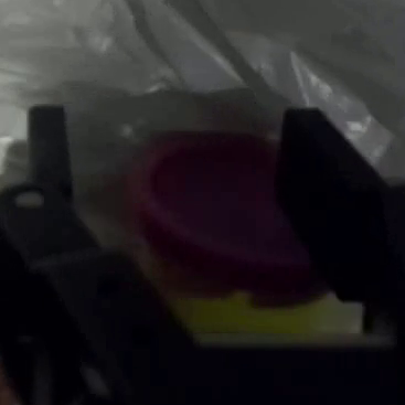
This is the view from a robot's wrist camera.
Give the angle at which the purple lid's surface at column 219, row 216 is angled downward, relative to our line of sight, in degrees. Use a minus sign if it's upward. -50
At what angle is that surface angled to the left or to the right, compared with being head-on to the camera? Right by 8°
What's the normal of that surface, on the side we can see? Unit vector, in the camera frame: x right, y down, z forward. x=0.07, y=-0.77, z=-0.63
